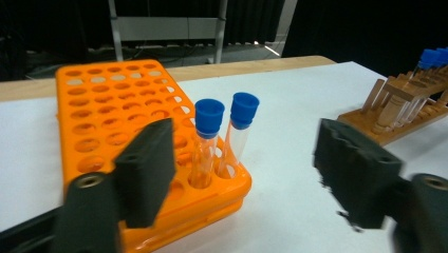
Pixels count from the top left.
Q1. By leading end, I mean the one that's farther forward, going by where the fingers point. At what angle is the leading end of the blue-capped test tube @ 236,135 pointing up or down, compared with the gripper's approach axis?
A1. 63° down

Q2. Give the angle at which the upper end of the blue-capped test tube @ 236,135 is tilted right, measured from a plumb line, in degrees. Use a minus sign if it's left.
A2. 3

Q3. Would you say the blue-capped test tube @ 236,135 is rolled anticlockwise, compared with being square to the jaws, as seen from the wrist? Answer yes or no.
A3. no

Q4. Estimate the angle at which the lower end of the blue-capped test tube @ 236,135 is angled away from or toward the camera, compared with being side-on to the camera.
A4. 47° away

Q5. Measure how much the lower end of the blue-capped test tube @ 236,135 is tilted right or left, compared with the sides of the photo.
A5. 16° left

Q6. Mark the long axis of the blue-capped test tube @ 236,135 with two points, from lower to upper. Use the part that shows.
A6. 223,178 and 248,93

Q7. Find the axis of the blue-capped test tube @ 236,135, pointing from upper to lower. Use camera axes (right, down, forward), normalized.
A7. [-0.16, 0.71, 0.69]

